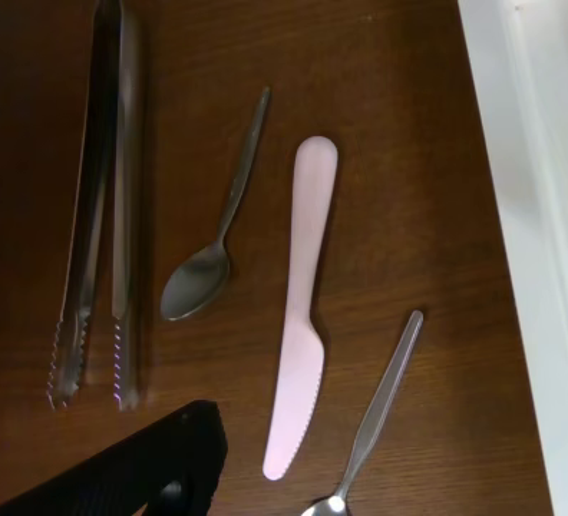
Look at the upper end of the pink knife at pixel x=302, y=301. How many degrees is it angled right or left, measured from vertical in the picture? 5° right
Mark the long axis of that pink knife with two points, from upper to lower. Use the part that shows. x=317, y=136 and x=287, y=479
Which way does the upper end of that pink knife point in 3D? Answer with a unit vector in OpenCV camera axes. (0.09, -0.99, 0.07)
